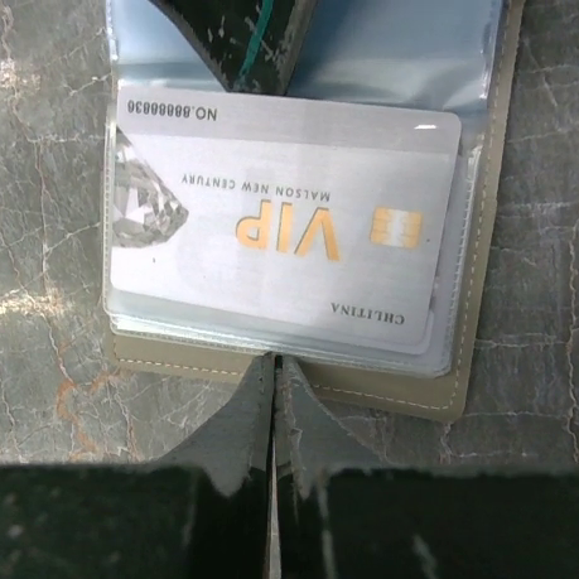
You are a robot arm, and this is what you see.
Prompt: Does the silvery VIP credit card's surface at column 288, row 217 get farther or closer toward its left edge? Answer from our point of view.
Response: farther

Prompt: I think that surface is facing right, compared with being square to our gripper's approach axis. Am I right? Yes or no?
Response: no

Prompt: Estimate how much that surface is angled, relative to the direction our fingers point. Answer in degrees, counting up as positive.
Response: 39

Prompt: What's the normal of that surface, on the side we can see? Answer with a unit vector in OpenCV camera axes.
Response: x=-0.22, y=0.18, z=-0.96

